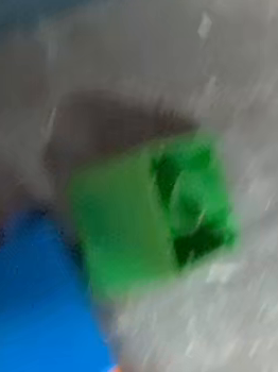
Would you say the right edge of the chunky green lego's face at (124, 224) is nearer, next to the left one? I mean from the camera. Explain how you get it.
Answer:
Normal (right, down, forward): x=-0.65, y=0.18, z=-0.74
Result: Yes
